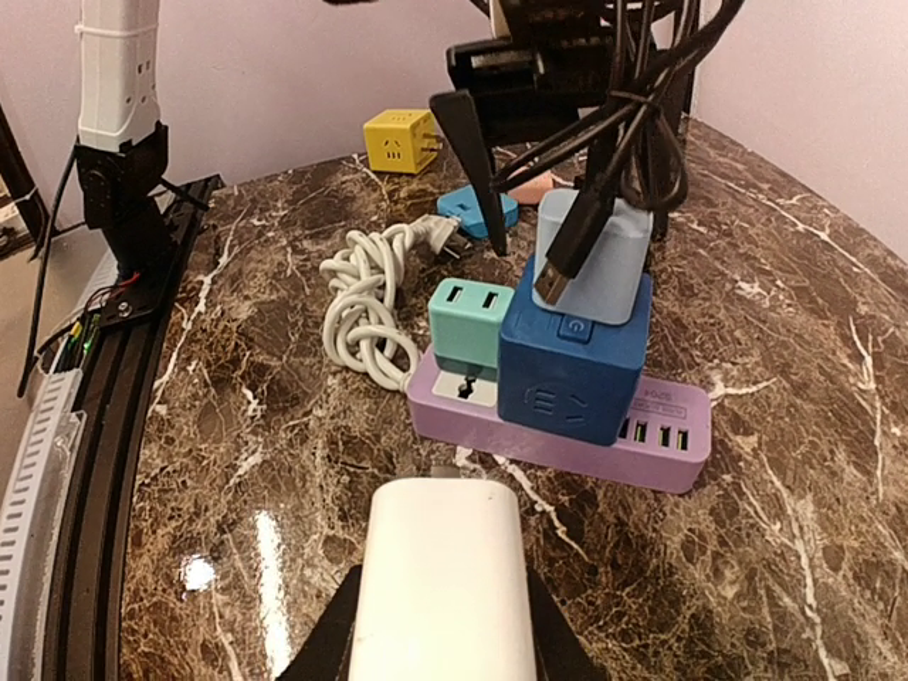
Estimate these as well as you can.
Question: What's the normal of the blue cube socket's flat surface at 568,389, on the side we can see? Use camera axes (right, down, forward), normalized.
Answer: [-0.34, 0.68, -0.65]

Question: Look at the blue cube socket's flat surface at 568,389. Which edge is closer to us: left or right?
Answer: Right

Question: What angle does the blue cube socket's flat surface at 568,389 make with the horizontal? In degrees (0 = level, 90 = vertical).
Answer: 90°

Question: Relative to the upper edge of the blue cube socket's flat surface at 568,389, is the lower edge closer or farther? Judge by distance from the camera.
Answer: Farther

